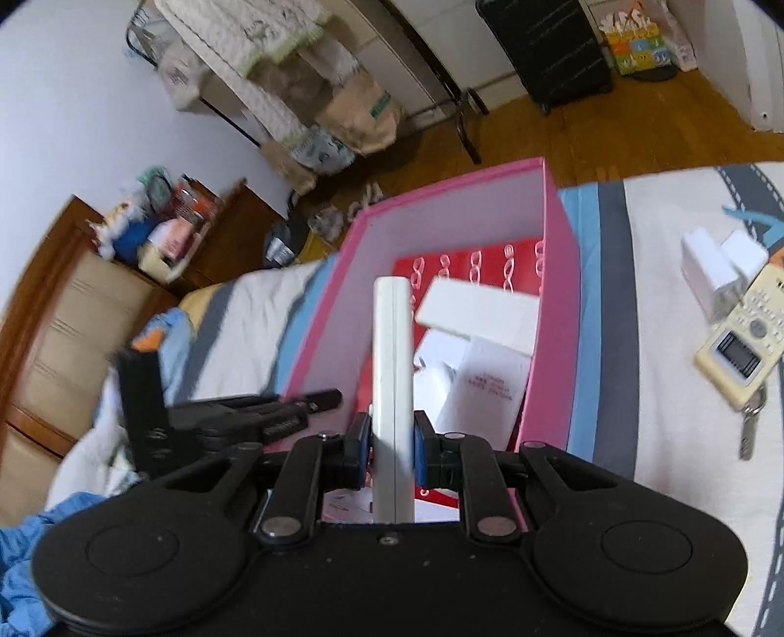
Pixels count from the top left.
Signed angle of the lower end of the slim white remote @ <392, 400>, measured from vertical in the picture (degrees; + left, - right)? 0
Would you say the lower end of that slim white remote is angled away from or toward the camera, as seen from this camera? toward
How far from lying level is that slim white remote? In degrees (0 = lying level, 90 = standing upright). 11°
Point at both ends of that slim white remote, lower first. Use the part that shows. <392, 523> and <392, 276>
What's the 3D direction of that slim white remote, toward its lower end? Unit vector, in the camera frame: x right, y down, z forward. (0.00, 0.90, -0.44)
